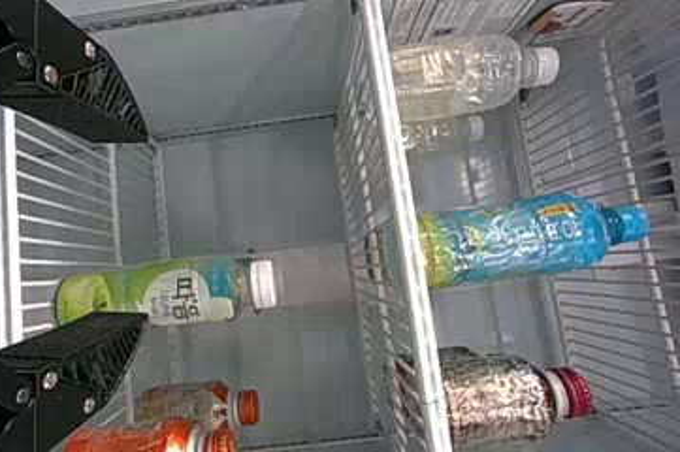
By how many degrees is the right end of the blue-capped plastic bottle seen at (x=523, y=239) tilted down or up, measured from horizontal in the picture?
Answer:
up by 7°
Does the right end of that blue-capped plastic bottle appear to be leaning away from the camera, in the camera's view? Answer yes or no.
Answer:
yes
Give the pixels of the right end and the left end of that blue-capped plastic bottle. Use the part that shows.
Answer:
(x=650, y=224) and (x=422, y=252)
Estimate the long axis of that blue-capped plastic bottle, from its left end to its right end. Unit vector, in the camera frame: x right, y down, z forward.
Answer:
[0.99, -0.12, 0.10]
